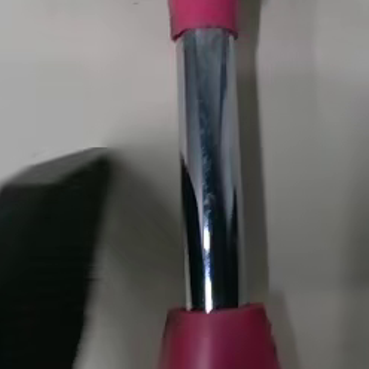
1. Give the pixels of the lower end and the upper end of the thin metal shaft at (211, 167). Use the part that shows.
(215, 310) and (208, 28)
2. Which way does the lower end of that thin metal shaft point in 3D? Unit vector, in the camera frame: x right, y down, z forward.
[0.02, 1.00, -0.06]
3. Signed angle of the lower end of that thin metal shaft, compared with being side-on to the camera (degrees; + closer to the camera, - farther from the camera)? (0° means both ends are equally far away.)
5
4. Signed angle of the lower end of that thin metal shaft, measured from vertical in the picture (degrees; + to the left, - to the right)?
-1
